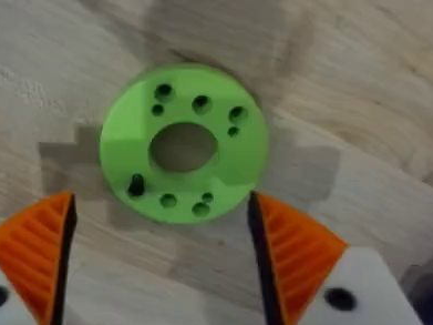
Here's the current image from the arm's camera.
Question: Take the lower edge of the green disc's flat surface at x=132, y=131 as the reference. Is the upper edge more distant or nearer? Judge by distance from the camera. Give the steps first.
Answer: Normal (right, down, forward): [0.12, 0.42, -0.90]
Result: Nearer

